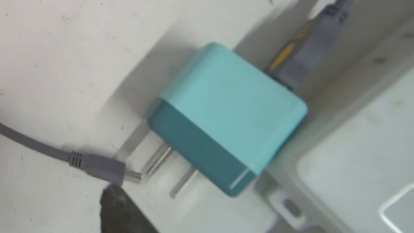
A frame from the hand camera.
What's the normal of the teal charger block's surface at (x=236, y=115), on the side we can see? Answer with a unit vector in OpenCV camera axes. x=0.25, y=0.01, z=-0.97
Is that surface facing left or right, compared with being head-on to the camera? right
